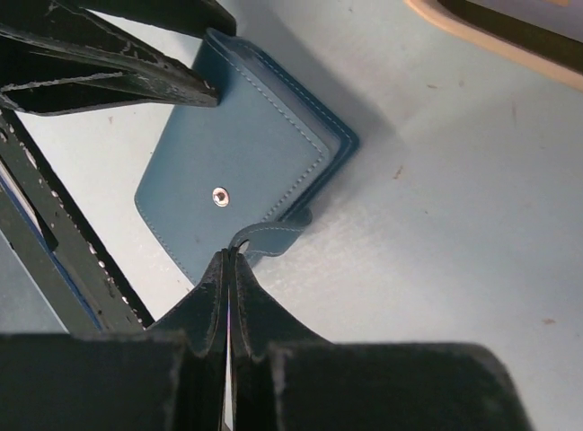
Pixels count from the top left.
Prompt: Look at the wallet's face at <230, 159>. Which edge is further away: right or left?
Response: left

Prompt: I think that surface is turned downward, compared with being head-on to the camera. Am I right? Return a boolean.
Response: true

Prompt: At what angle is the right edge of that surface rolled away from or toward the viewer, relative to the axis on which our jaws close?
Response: 37 deg toward

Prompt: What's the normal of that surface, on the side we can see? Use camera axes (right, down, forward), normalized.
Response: x=-0.47, y=0.27, z=-0.84

